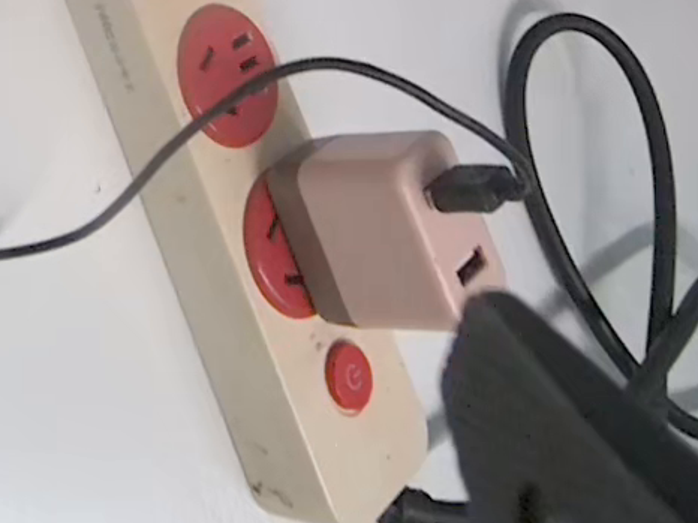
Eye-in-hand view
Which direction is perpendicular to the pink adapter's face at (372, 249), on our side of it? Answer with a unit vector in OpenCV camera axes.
(-0.56, 0.45, -0.69)

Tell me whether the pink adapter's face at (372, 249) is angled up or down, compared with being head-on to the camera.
Down.

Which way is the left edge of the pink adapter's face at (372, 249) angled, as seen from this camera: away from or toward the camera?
Away.

